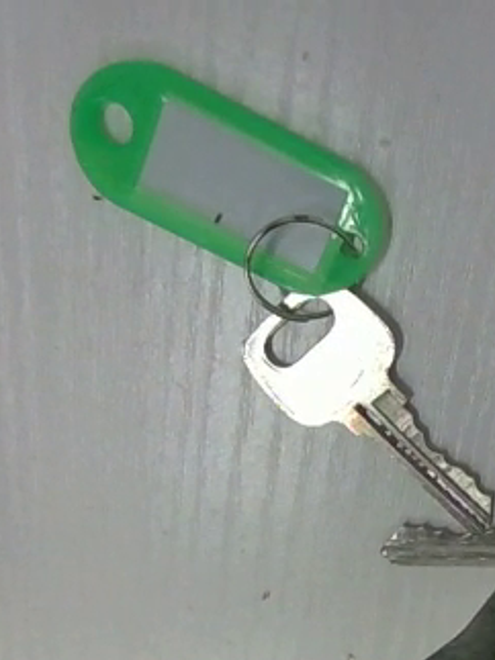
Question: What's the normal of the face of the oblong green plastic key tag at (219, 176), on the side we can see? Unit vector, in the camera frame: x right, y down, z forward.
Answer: [-0.36, 0.19, -0.92]

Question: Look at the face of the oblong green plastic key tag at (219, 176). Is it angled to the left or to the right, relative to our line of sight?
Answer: Left.

